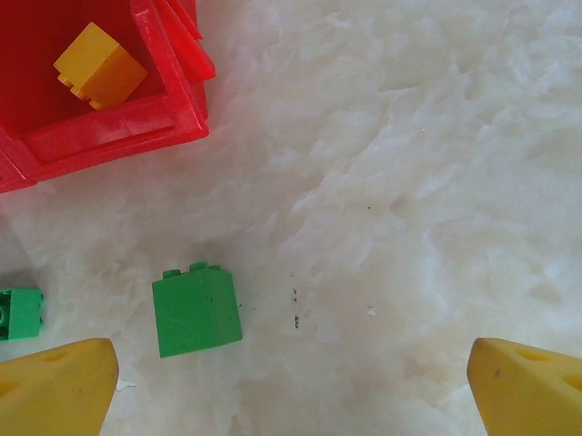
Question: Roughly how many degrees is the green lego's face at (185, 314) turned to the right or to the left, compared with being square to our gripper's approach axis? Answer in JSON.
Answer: {"direction": "left", "degrees": 16}

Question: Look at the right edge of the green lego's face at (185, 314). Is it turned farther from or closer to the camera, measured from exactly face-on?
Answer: closer

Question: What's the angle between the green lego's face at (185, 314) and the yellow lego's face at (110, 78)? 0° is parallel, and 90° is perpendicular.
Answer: 88 deg

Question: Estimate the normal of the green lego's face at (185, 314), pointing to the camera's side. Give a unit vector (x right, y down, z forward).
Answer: [-0.22, -0.22, -0.95]

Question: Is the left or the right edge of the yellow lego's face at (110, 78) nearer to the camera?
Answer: the left edge

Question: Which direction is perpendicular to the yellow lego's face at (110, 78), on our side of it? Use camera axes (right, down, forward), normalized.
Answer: [0.70, 0.62, -0.34]

